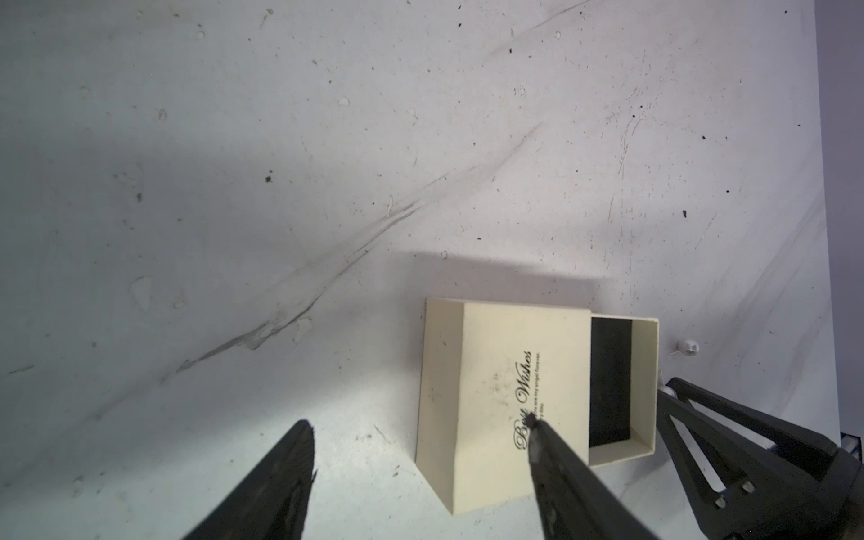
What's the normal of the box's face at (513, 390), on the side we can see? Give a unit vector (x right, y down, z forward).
(0.43, -0.02, -0.90)
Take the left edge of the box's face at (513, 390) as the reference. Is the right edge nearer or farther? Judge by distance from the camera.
farther
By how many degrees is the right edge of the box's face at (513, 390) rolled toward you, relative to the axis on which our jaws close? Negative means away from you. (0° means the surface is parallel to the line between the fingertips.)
-25
